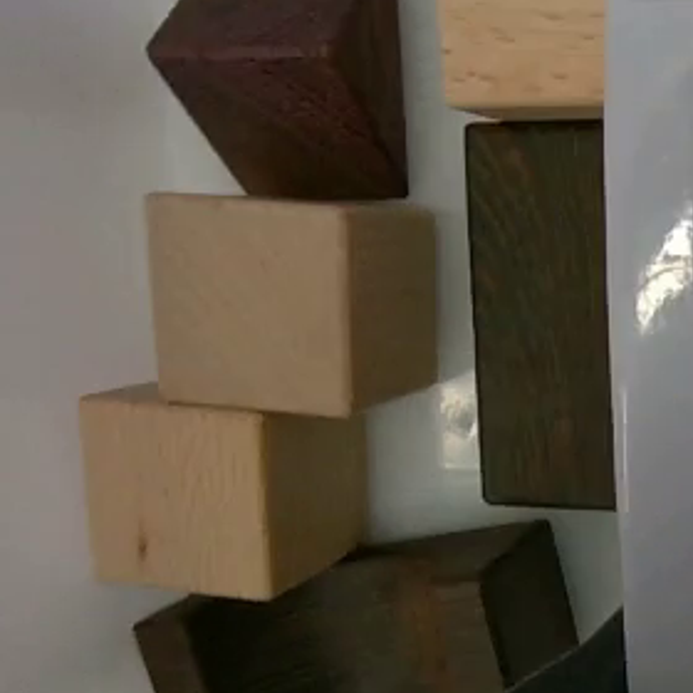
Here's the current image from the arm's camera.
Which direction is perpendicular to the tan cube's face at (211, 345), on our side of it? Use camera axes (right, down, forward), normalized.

(-0.58, 0.13, -0.81)

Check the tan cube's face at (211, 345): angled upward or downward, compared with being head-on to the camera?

downward

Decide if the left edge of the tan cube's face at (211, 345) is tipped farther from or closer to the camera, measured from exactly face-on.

farther from the camera

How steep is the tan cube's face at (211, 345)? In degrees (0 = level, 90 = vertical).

6 deg

